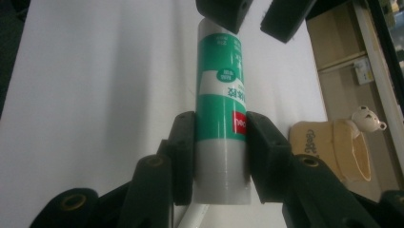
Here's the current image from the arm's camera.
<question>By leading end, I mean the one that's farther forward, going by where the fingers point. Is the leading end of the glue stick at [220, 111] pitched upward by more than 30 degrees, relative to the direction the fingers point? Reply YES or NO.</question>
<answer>YES</answer>
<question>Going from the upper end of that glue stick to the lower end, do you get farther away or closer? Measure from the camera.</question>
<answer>closer</answer>
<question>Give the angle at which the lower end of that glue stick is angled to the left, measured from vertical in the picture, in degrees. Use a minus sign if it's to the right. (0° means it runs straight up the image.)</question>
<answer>-1</answer>
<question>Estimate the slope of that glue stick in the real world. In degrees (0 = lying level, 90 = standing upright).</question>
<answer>2 degrees</answer>
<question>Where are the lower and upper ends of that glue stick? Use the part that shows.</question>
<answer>[221, 204] and [219, 17]</answer>
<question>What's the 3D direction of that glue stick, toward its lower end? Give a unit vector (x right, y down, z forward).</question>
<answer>x=-0.02, y=0.93, z=-0.36</answer>
